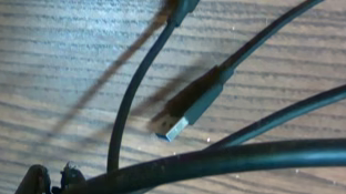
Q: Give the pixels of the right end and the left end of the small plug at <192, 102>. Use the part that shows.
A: <227, 67> and <158, 135>
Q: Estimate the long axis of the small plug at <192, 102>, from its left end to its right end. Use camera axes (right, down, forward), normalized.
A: x=0.69, y=-0.70, z=0.20
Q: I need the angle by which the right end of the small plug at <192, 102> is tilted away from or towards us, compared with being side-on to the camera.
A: Away by 13 deg
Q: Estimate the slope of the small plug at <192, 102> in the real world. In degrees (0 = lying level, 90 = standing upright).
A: 0 deg
